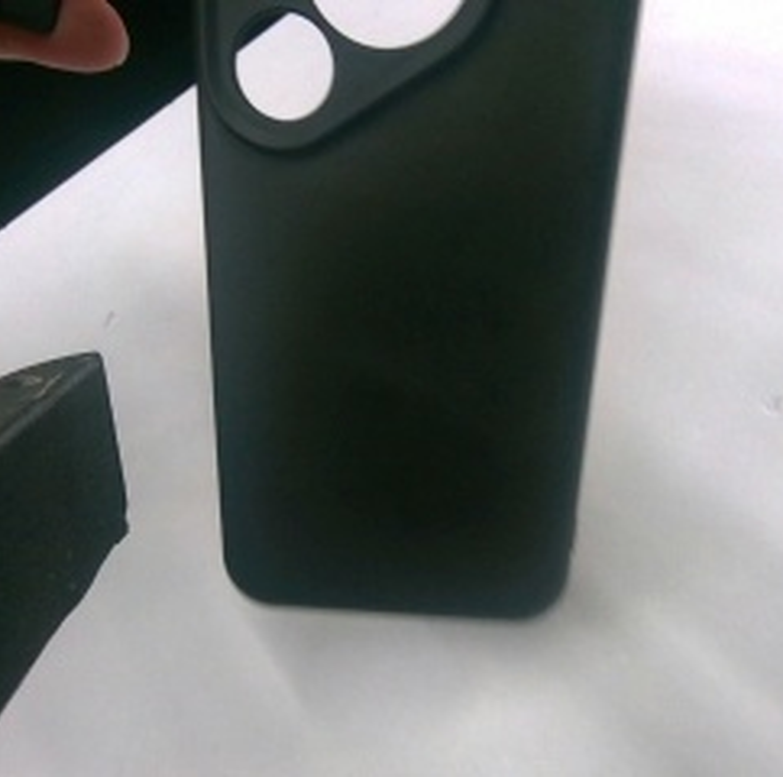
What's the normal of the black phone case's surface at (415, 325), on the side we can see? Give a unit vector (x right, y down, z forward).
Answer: x=-0.10, y=0.39, z=-0.92
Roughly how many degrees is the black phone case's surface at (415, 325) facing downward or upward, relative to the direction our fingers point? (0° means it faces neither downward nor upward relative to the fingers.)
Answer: down by 5°
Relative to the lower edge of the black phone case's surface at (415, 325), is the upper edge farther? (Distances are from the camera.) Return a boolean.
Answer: false
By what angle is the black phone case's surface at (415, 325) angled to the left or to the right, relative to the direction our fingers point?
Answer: left by 4°
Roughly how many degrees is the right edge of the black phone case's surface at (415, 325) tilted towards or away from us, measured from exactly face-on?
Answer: towards by 4°
